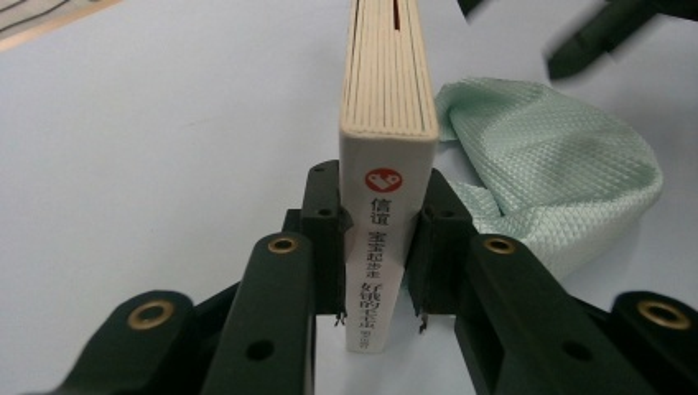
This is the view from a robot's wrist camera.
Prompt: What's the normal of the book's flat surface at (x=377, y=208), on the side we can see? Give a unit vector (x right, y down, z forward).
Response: (-0.02, 0.70, -0.72)

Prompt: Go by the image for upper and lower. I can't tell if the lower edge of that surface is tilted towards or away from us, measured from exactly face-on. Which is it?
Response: Away from us.

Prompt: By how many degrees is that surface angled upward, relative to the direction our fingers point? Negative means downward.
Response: -27

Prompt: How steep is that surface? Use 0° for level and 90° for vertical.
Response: 81°.

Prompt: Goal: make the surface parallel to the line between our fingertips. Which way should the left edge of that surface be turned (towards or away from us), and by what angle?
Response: Turn it towards us by 1°.

